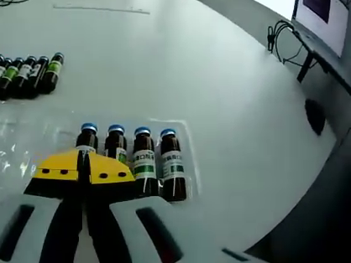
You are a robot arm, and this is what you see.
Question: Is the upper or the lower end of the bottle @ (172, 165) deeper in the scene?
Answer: Upper

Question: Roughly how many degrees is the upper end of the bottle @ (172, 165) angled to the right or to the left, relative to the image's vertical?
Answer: Left by 7 deg

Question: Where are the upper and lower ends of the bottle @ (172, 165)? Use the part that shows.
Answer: (166, 128) and (175, 201)

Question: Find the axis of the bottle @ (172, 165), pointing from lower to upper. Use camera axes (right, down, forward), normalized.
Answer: (-0.20, -0.81, 0.56)

